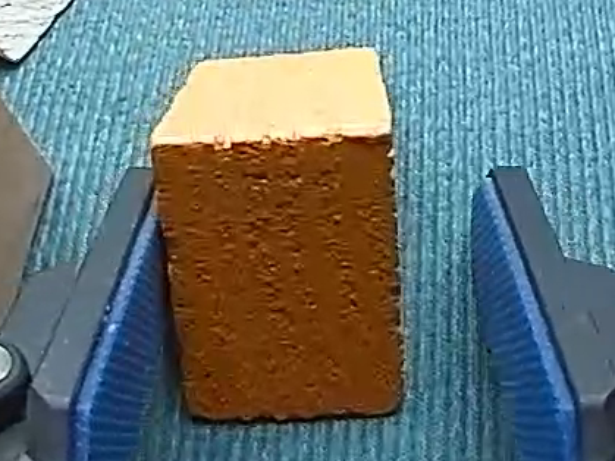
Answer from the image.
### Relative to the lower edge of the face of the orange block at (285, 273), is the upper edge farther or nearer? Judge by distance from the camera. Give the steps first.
Normal (right, down, forward): [-0.04, 0.41, -0.91]
Result: Nearer.

